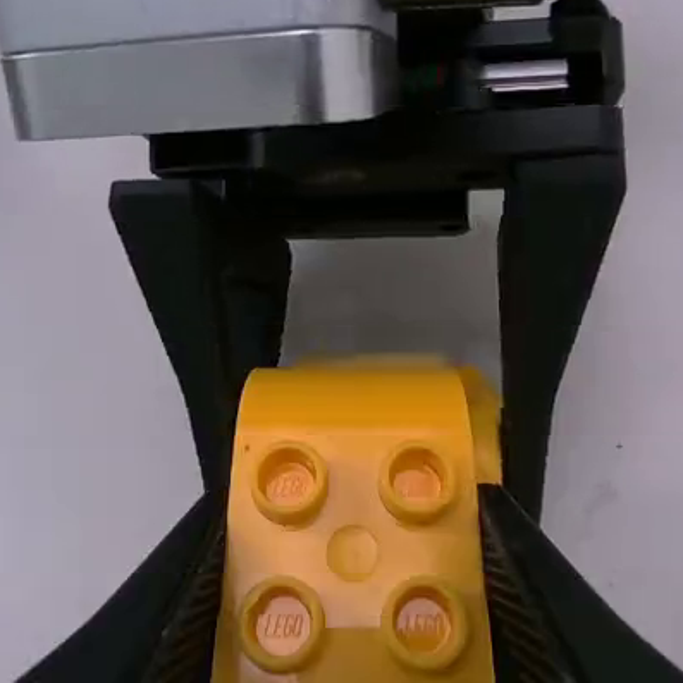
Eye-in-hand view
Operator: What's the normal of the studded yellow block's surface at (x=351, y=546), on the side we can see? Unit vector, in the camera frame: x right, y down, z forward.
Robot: [-0.02, -0.43, -0.90]
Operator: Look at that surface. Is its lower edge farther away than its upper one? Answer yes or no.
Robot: No.
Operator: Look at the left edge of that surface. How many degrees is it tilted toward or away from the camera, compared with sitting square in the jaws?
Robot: 1 deg toward.
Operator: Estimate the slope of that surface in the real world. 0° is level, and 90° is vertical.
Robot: 7 deg.
